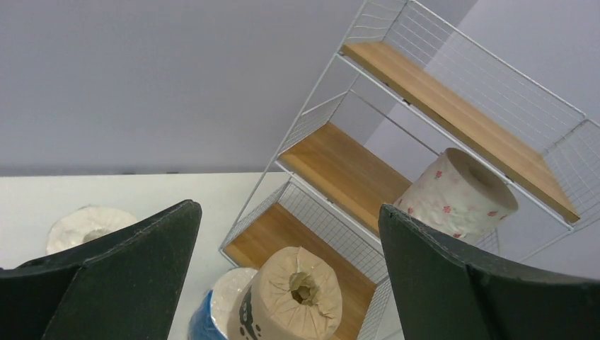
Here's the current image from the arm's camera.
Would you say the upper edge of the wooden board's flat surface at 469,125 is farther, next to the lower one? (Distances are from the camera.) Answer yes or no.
Yes.
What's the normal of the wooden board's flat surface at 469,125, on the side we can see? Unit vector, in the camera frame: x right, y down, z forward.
(0.44, -0.68, -0.59)
